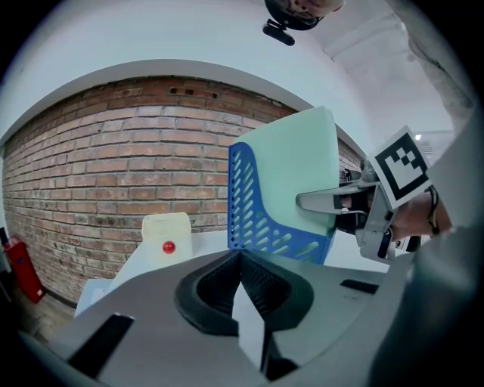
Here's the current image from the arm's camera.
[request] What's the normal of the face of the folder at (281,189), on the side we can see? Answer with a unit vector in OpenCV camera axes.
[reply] (-0.72, 0.01, -0.69)
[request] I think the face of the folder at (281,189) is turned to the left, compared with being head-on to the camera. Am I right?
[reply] Yes.
